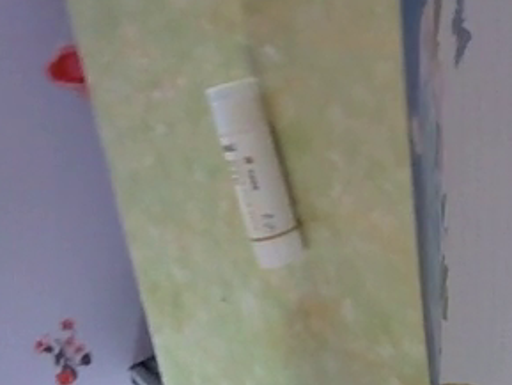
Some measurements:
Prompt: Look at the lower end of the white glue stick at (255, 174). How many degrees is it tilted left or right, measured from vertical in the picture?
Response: 16 deg right

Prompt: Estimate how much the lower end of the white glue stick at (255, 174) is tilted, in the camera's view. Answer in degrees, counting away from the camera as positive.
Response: 6

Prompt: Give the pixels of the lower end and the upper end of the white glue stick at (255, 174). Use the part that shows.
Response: (281, 266) and (230, 82)

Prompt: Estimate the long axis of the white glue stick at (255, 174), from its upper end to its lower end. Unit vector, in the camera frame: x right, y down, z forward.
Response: [0.27, 0.96, 0.12]

